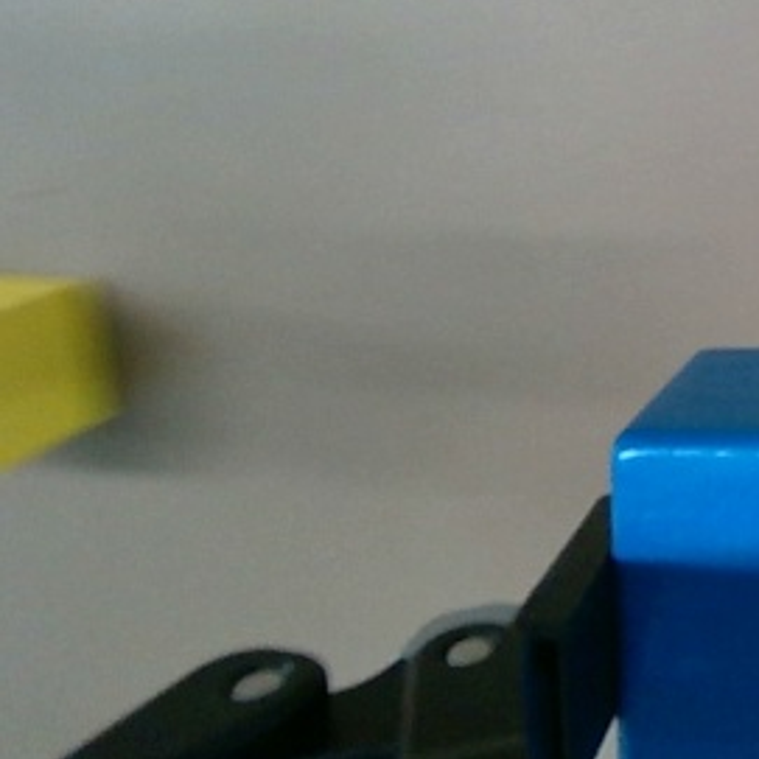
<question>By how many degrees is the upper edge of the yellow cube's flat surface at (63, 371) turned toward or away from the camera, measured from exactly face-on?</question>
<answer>9 degrees toward the camera</answer>
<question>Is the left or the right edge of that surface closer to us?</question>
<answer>the left edge</answer>
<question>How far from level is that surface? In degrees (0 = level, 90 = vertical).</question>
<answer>87 degrees</answer>
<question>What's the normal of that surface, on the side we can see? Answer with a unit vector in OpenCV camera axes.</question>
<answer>[0.83, 0.10, -0.55]</answer>
